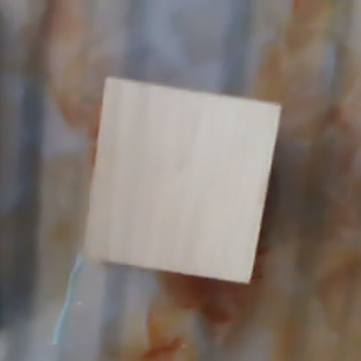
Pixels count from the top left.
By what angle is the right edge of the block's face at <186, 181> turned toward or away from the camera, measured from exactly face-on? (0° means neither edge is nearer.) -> 1 degree away
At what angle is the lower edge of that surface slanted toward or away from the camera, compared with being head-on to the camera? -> 0 degrees
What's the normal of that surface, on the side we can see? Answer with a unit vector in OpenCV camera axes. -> (0.01, -0.01, -1.00)
